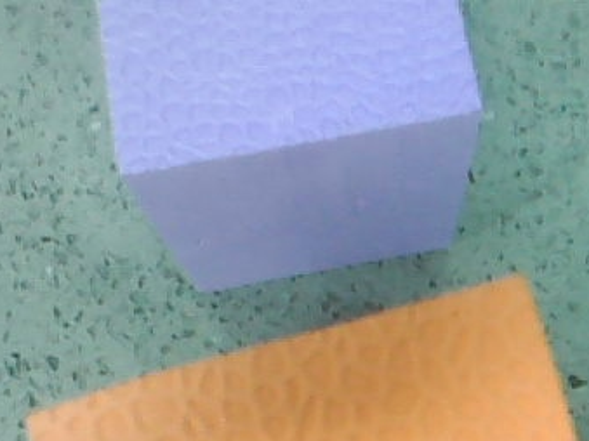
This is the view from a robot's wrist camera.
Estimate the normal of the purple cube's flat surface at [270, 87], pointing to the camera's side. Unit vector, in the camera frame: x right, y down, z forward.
[-0.11, -0.38, -0.92]
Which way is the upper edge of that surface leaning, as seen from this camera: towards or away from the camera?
Away
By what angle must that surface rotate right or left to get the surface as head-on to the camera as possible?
Turn it 9 deg right
